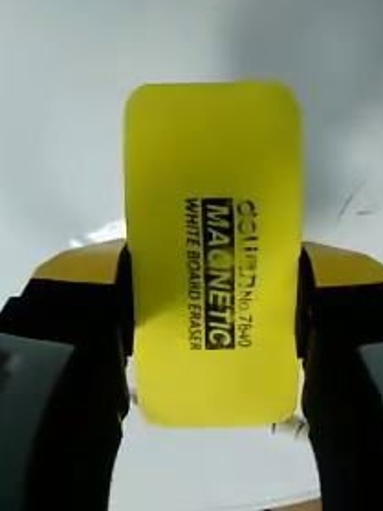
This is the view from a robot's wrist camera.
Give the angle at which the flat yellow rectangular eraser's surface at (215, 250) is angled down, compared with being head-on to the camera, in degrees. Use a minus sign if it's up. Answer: 12
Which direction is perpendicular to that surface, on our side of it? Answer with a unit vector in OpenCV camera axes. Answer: (-0.02, 0.22, -0.98)
